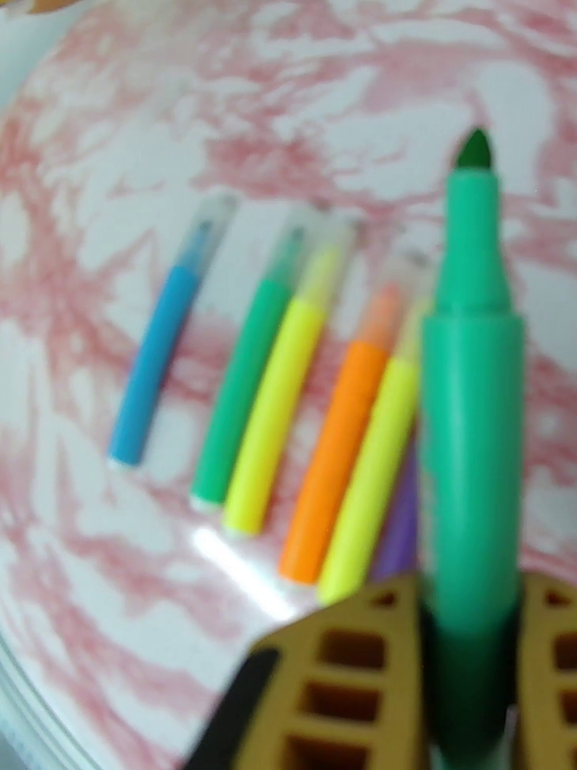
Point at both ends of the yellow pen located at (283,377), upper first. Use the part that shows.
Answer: (343,221) and (236,534)
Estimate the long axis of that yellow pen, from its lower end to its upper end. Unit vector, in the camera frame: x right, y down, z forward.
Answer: [0.34, -0.94, 0.08]
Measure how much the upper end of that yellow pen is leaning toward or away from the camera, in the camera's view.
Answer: 6° away from the camera
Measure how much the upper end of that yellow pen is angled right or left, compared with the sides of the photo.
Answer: 19° right
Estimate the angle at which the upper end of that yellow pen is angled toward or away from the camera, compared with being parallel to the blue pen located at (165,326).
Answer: 1° toward the camera
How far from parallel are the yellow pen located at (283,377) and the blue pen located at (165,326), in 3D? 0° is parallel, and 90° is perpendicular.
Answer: 1°
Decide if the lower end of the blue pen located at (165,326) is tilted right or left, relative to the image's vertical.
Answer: left
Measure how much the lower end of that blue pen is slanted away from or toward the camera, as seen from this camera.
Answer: 7° toward the camera
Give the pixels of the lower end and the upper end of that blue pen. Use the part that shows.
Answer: (120,465) and (226,192)
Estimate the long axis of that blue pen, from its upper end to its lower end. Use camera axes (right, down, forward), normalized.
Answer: [-0.34, 0.94, -0.10]
